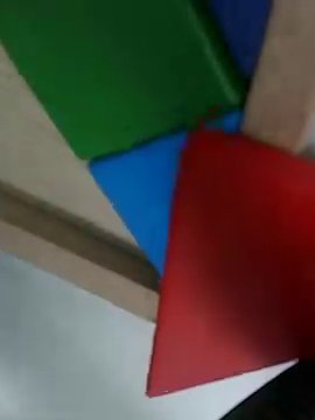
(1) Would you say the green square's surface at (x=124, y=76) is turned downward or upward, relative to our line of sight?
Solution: downward
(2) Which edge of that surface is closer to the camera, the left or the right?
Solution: the right edge
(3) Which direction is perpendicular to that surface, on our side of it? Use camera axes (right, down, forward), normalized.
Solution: [-0.46, 0.51, -0.73]
